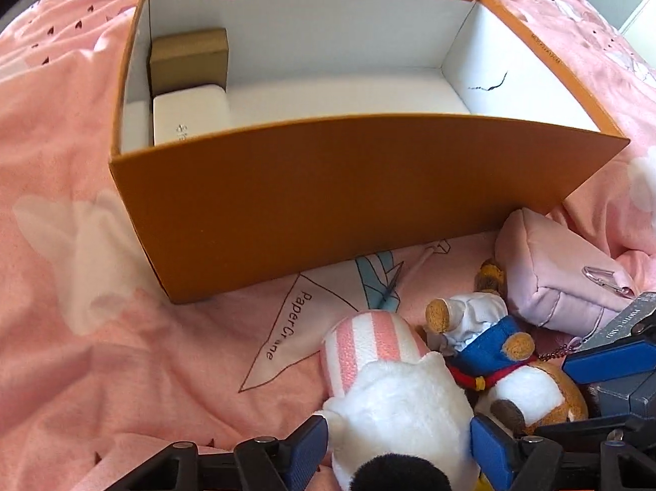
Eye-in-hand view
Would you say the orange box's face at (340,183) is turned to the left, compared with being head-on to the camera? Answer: No.
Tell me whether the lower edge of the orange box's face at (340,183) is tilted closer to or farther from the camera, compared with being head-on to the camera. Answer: Farther from the camera.
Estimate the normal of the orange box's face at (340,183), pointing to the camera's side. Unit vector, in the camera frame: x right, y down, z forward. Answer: (0.32, 0.83, -0.46)
